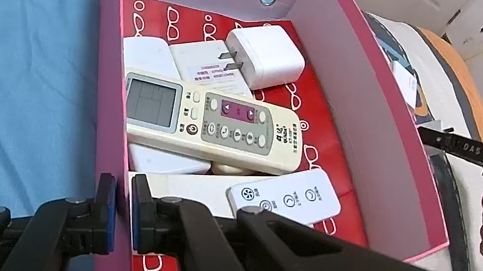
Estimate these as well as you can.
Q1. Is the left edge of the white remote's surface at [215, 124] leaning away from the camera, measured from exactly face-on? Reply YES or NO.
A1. NO

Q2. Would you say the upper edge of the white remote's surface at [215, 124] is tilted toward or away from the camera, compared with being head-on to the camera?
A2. Away

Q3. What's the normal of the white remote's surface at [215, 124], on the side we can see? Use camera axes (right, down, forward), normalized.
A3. (0.40, -0.46, -0.79)

